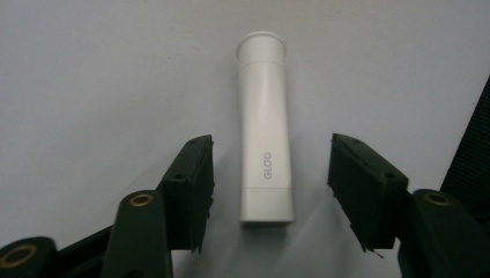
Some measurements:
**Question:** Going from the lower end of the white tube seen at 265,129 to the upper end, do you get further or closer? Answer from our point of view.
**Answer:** further

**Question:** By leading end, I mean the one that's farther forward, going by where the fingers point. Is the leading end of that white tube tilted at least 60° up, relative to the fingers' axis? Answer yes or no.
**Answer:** no

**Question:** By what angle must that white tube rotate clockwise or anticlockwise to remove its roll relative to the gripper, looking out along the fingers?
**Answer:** 0°

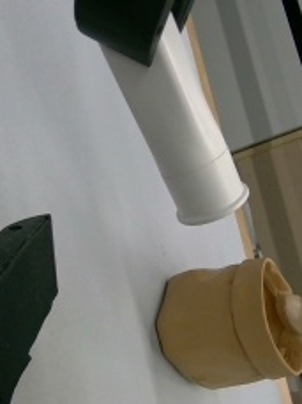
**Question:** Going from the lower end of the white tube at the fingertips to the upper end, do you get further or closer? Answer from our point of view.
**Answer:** closer

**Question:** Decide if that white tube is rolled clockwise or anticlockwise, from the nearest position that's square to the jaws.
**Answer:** anticlockwise

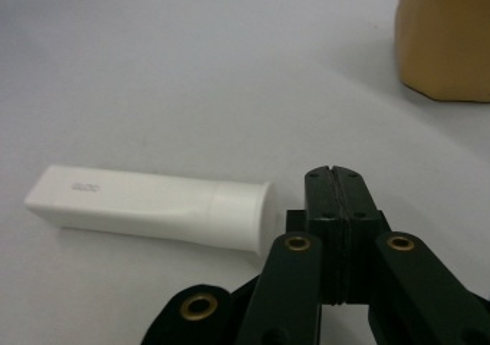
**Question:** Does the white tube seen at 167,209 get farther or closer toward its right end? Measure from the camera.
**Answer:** closer

